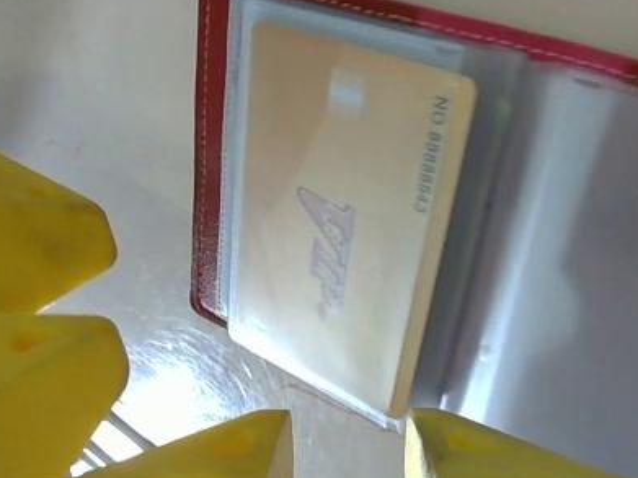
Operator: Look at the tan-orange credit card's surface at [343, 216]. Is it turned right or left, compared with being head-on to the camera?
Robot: Left.
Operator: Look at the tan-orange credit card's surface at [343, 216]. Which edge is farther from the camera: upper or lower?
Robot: Lower.
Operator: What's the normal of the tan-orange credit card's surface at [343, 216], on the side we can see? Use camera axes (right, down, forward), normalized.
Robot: x=-0.62, y=0.33, z=-0.71
